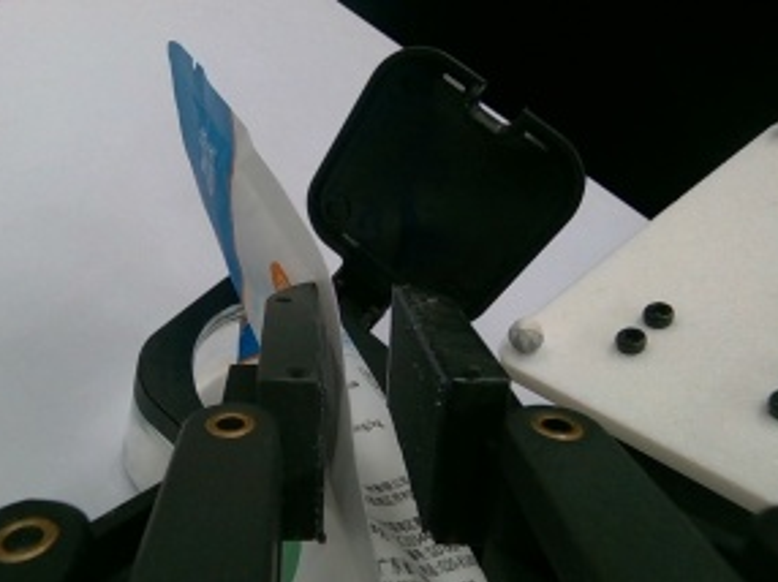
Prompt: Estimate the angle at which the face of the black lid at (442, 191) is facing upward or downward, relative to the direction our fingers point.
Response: 10 degrees downward.

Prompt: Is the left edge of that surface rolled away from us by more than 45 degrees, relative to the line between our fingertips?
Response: Nope.

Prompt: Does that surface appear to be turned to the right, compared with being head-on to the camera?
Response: Nope.

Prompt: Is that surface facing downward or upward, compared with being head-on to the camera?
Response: Downward.

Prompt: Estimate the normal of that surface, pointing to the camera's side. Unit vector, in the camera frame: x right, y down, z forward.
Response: [-0.36, 0.36, -0.86]

